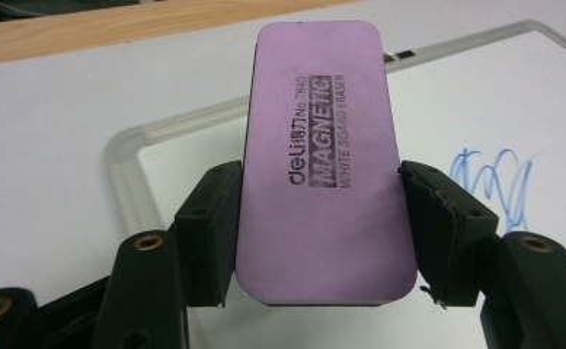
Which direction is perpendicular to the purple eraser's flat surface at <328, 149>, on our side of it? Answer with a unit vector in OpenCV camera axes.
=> x=0.00, y=-0.39, z=-0.92
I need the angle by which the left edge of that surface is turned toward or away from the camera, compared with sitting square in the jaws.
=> toward by 1°
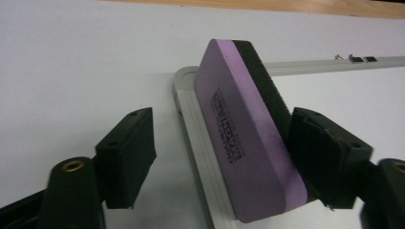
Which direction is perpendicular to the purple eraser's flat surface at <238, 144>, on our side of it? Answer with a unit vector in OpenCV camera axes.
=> x=-0.91, y=0.09, z=-0.41
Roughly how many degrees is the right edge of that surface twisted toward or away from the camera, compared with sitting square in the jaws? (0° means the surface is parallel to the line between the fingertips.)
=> toward by 65°
